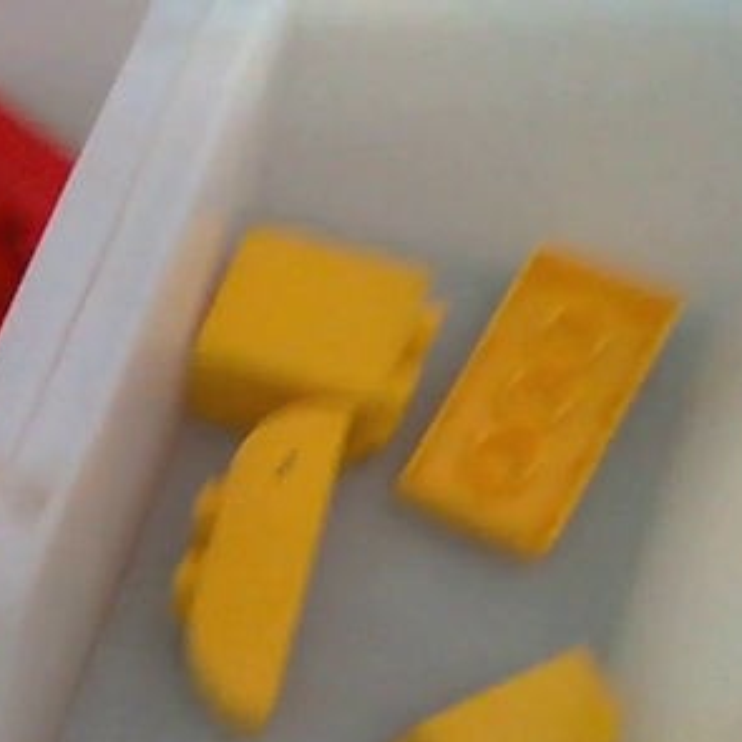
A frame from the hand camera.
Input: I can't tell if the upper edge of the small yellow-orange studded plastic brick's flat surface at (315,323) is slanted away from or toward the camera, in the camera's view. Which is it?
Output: Away from the camera
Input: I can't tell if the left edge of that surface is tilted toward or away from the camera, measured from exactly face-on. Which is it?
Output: Toward the camera
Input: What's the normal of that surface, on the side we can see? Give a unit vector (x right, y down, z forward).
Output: [0.18, -0.44, -0.88]
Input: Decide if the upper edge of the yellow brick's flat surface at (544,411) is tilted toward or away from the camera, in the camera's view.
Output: Away from the camera
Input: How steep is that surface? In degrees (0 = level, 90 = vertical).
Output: 1°
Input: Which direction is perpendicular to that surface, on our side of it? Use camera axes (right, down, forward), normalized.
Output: [0.13, -0.47, -0.87]
